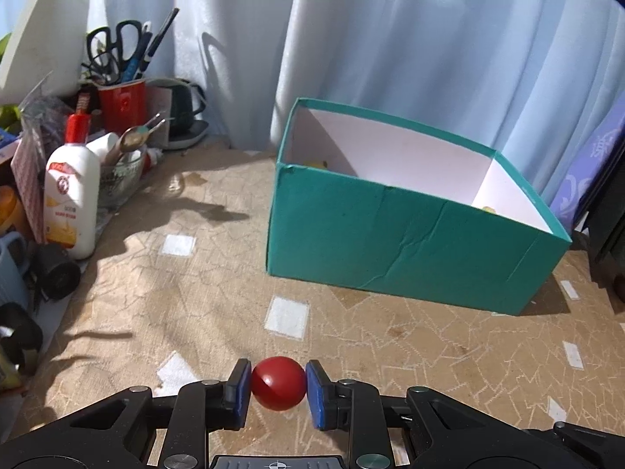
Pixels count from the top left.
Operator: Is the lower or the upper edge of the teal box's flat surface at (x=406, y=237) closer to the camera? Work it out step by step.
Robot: Normal (right, down, forward): x=-0.04, y=0.61, z=-0.79
Result: Upper
